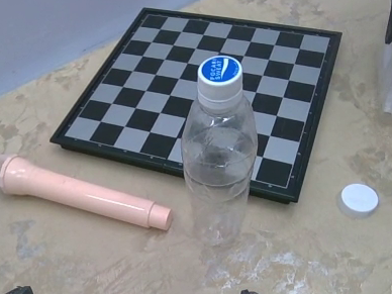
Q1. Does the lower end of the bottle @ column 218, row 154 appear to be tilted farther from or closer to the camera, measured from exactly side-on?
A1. farther

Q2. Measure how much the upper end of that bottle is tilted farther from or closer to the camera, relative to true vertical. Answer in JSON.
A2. {"direction": "farther", "degrees": 5}

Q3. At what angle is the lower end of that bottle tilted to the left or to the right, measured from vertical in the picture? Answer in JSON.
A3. {"direction": "left", "degrees": 1}

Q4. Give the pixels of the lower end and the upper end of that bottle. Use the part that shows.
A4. column 217, row 245 and column 219, row 55

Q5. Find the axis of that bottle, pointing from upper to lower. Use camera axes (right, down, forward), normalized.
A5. (0.04, 0.74, 0.67)

